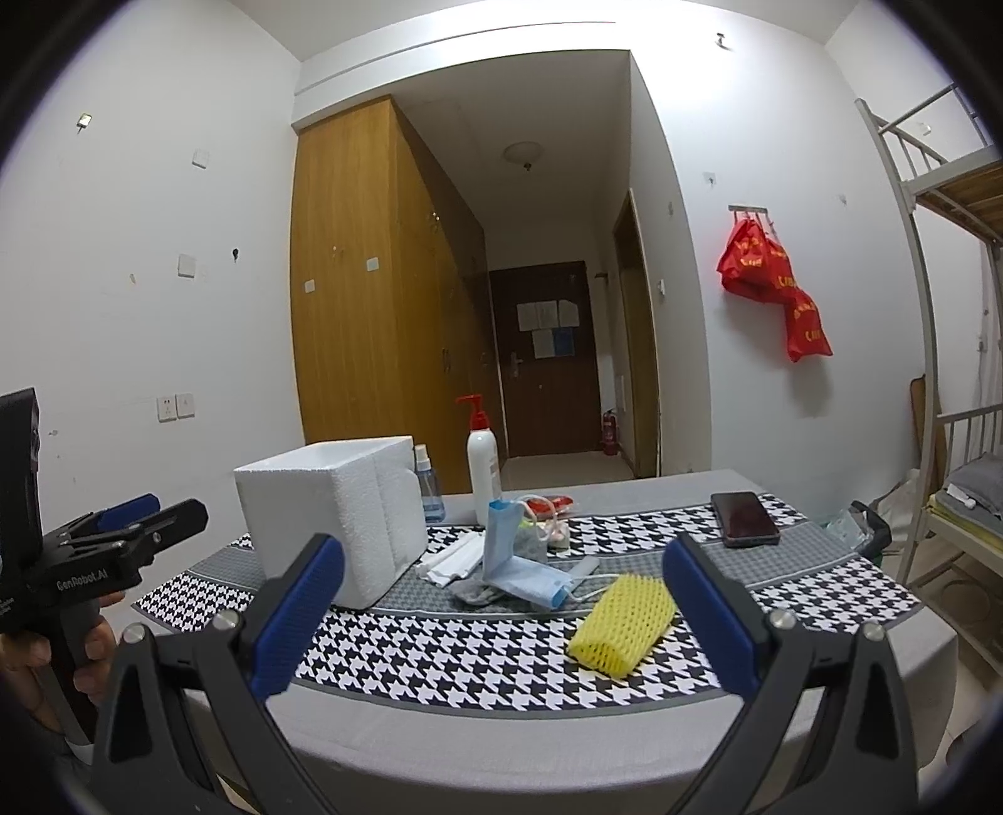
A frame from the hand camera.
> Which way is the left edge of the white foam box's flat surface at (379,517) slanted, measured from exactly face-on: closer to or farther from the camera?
Closer.
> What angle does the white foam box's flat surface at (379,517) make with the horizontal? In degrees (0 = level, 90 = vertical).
90°.
